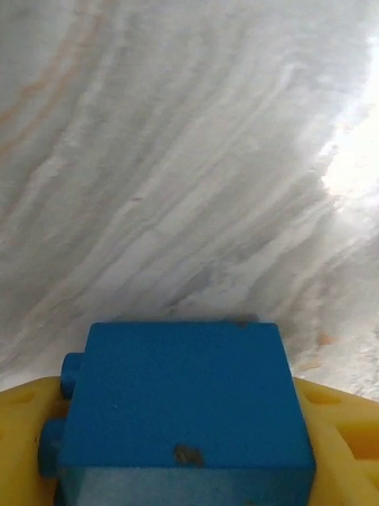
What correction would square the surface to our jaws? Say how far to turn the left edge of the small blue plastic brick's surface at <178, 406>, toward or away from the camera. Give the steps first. Normal (right, down, forward): x=0.03, y=-0.87, z=-0.50
Line between the fingertips: x=1.00, y=0.00, z=0.04
Result: 0 deg
